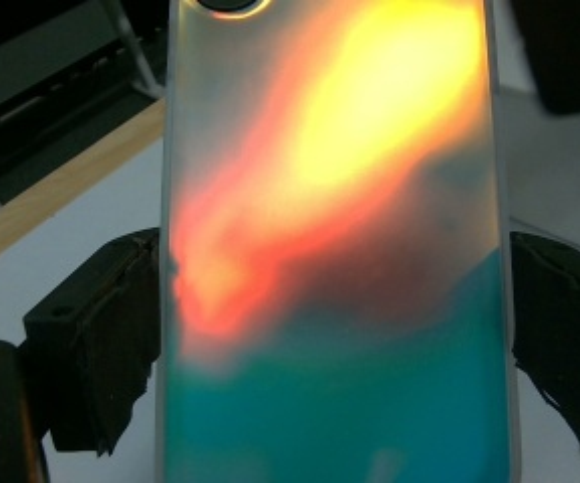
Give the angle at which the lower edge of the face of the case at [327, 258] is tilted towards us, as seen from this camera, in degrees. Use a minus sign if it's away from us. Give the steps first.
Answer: Normal (right, down, forward): [-0.03, -0.04, -1.00]
Result: 0
